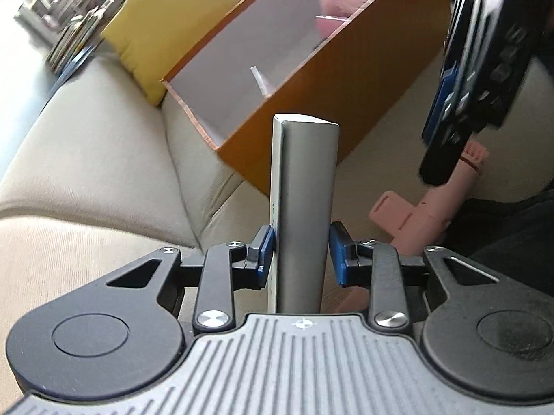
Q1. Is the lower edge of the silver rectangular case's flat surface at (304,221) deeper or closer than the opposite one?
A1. deeper

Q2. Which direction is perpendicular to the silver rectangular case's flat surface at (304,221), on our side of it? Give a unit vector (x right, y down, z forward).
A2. x=-0.02, y=0.21, z=-0.98

